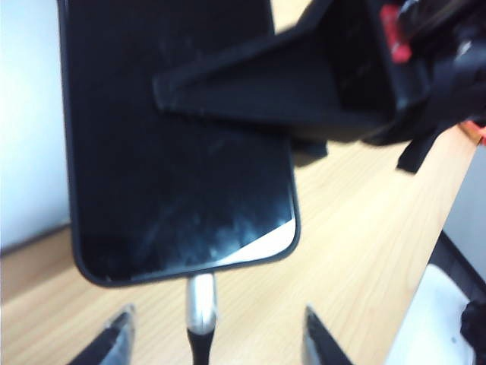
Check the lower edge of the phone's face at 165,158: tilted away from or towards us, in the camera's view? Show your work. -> Normal (right, down, forward): [0.30, -0.17, -0.94]
Result: Towards.
